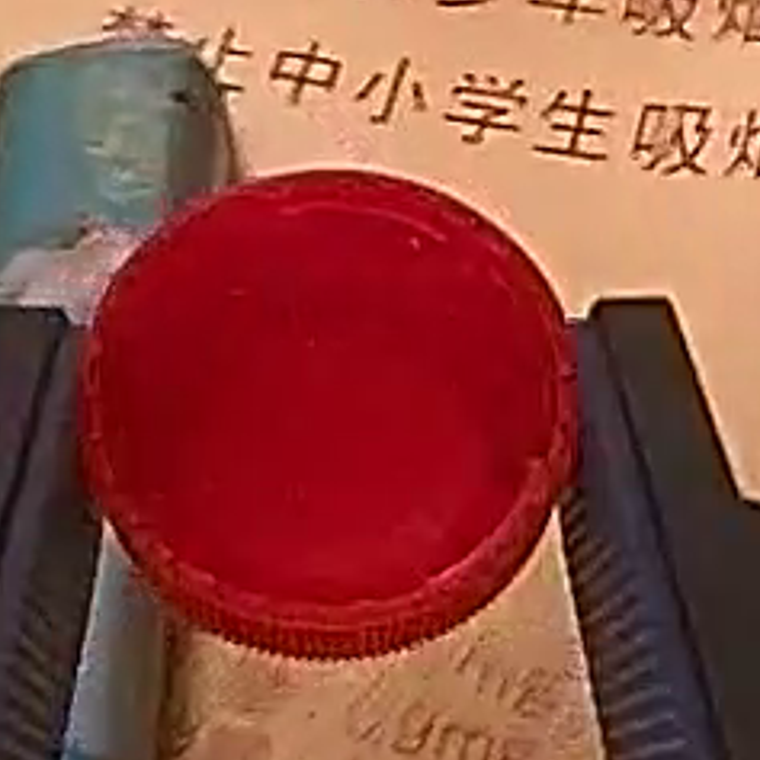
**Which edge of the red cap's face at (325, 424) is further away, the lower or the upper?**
The upper edge

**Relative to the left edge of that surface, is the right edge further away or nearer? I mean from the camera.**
Nearer

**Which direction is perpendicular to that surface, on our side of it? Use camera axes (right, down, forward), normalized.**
x=-0.21, y=-0.25, z=-0.95

